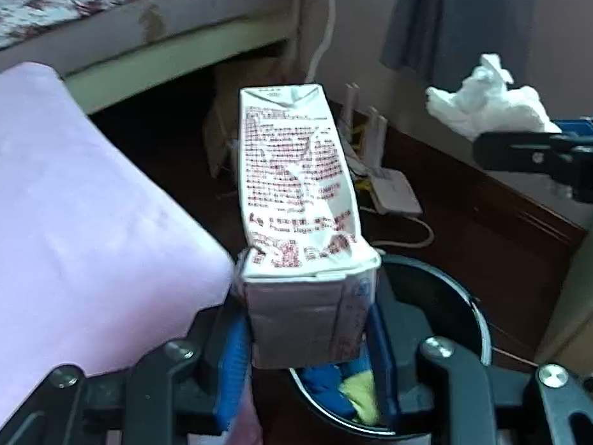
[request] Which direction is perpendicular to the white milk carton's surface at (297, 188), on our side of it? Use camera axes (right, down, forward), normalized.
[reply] [0.02, -0.70, -0.71]
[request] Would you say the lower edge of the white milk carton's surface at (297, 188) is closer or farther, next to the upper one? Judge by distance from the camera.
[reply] closer
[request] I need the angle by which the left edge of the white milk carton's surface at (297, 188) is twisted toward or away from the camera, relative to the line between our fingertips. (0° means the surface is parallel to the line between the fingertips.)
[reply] 2 deg toward the camera
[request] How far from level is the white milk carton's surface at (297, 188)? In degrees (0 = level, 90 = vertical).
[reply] 3 deg
